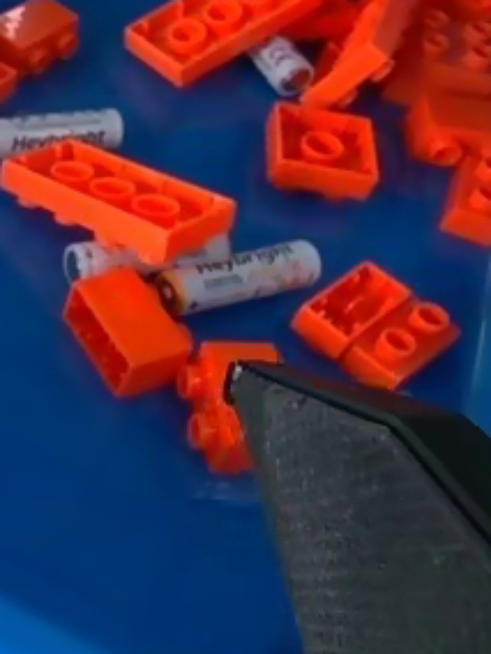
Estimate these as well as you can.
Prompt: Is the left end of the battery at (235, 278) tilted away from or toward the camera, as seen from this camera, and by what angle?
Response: Toward by 36°.

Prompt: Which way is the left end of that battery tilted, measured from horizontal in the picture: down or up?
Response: Down.

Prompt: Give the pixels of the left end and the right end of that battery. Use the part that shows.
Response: (156, 295) and (319, 260)

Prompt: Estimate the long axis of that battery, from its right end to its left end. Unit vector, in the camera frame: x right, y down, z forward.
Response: [-0.79, 0.20, -0.58]

